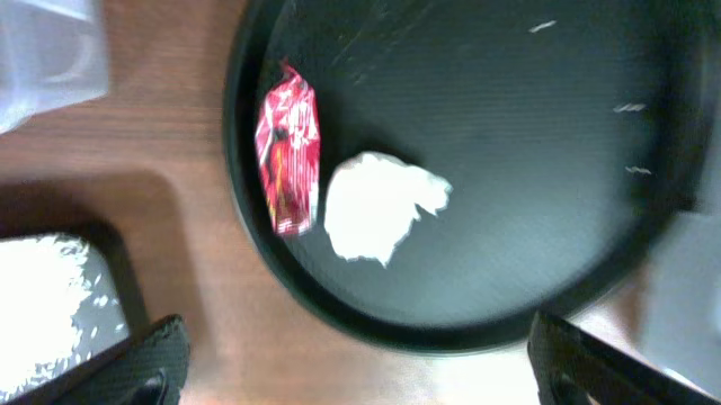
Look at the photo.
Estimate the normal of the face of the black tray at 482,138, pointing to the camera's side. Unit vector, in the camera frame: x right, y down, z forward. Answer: x=0.13, y=0.33, z=-0.94
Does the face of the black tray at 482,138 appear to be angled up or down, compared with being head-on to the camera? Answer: down
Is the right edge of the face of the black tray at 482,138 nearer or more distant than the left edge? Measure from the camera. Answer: more distant
